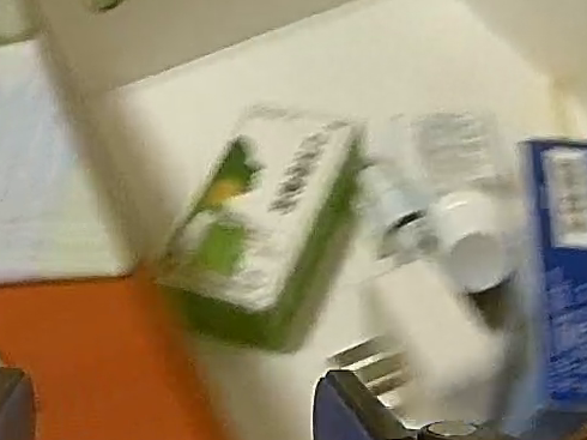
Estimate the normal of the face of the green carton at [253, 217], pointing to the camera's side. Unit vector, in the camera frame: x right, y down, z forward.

[-0.07, -0.67, -0.73]

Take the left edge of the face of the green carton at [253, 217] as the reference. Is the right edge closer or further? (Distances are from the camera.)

Closer.

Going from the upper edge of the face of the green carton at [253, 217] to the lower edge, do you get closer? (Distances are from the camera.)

Yes.

